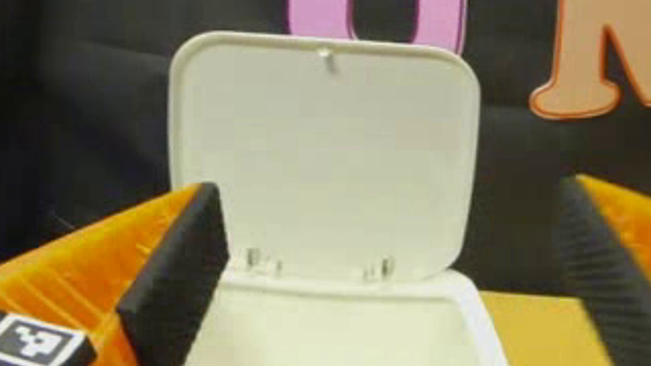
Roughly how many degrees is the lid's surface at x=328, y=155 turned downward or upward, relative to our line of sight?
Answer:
22 degrees down
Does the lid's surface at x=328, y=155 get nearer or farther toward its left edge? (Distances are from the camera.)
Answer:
farther
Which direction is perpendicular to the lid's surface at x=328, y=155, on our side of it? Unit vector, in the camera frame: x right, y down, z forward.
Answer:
x=-0.14, y=0.41, z=-0.90
